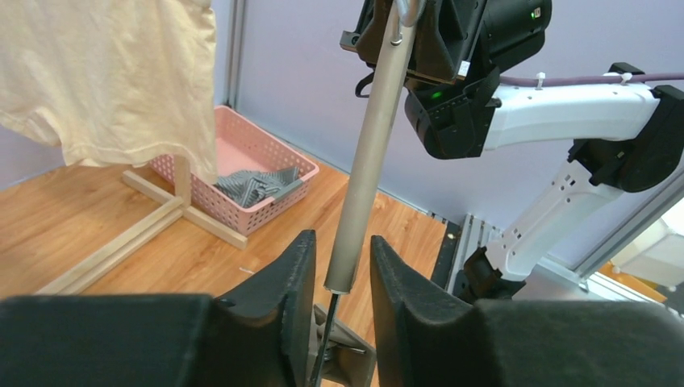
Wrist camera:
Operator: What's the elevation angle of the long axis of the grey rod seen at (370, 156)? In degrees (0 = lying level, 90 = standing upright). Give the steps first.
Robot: Ends: lower (335, 293); upper (407, 6)
Axis, upper to lower (right, down, forward): (-0.25, 0.97, -0.07)
Up: (0.26, -0.75, -0.61)
Result: 48°
